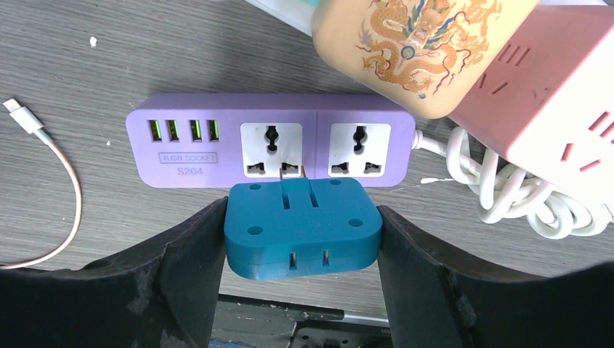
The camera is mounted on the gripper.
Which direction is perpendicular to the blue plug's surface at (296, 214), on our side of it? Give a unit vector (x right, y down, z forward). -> (0.02, -0.87, -0.49)
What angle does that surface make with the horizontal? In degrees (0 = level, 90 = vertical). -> 90°
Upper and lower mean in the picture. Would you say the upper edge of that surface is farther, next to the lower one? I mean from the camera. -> Yes
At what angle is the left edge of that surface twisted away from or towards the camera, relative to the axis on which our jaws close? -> 1° towards
